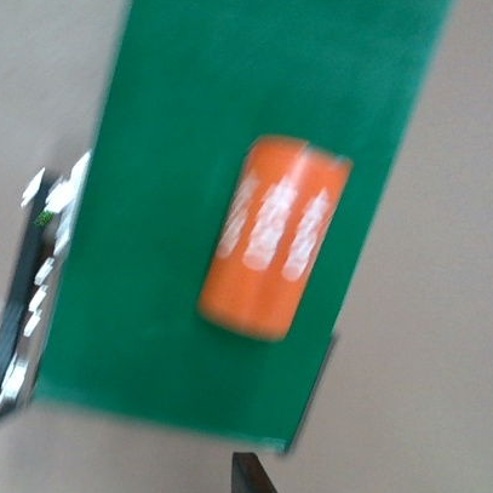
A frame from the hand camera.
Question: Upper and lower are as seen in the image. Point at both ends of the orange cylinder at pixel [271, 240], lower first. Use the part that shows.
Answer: [242, 334] and [301, 140]

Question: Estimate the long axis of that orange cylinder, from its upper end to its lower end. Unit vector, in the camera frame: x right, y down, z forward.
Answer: [-0.27, 0.96, 0.07]

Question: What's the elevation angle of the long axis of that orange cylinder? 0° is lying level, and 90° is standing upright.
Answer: 2 deg

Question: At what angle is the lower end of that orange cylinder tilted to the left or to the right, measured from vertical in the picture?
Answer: 17 deg to the left

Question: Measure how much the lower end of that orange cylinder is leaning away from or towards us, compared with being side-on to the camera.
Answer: 3 deg away from us

